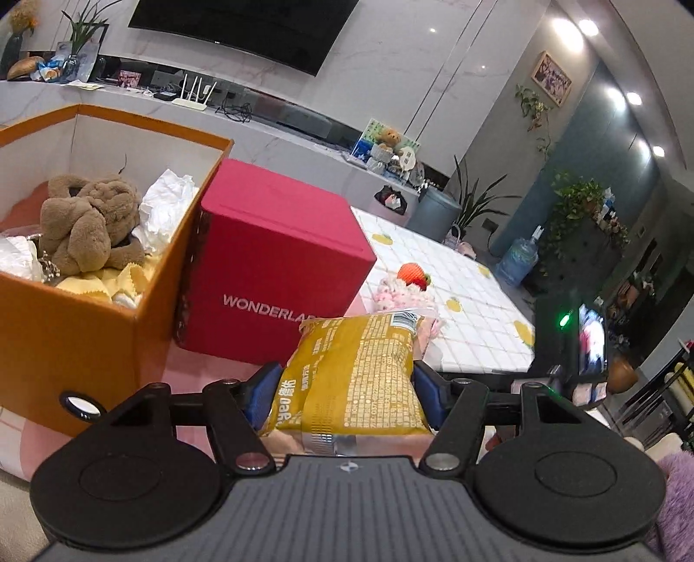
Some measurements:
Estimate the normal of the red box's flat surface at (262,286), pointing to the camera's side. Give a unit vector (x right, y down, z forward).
x=0.20, y=0.58, z=-0.79
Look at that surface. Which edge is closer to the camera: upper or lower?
upper
